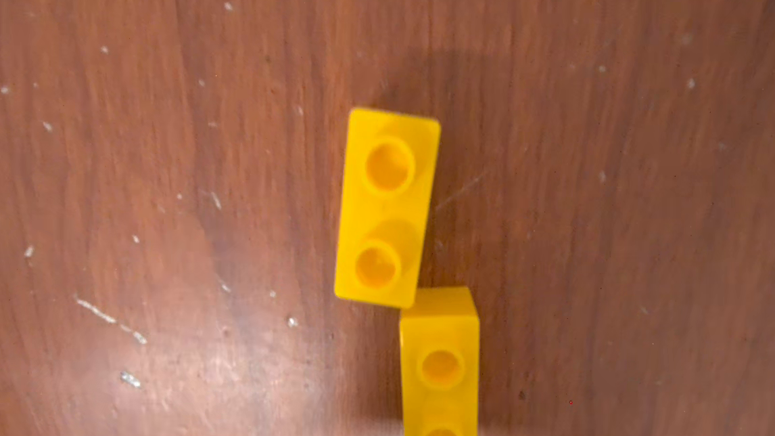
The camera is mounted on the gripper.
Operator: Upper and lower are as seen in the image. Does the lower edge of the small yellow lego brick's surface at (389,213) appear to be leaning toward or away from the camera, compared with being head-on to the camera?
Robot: away from the camera
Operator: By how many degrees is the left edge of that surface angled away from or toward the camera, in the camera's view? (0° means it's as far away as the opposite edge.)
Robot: away from the camera by 1 degree
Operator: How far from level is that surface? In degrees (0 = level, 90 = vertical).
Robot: 2 degrees
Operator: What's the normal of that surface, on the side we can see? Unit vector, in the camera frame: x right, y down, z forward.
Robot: [-0.03, 0.16, -0.99]
